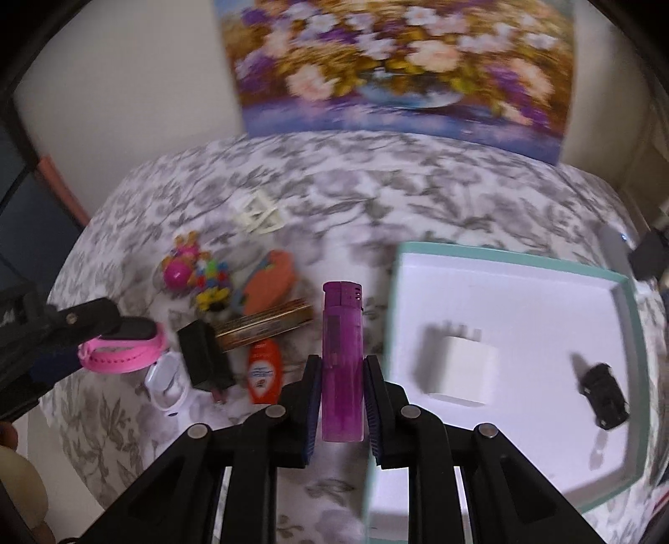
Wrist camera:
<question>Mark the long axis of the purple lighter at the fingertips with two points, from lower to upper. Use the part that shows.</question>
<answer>(342, 442) and (342, 281)</answer>
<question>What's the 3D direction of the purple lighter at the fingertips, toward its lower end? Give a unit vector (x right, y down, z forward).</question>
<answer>[-0.01, 0.95, -0.32]</answer>
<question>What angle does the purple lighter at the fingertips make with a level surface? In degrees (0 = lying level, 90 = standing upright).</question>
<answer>15 degrees.</answer>
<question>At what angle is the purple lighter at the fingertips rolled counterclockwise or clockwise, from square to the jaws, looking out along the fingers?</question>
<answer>0 degrees.</answer>
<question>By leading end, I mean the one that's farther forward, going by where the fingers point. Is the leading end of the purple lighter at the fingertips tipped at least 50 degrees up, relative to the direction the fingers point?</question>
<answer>Yes.</answer>
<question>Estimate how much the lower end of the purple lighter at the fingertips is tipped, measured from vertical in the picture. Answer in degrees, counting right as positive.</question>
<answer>0</answer>
